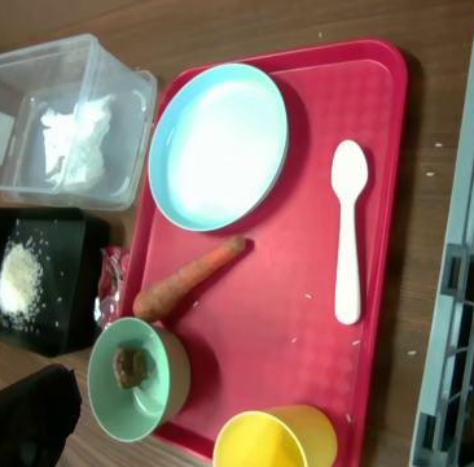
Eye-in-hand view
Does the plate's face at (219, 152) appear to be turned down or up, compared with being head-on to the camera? Up
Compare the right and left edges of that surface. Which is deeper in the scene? The left edge
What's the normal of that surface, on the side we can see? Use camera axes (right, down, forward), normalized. [-0.57, -0.17, -0.80]
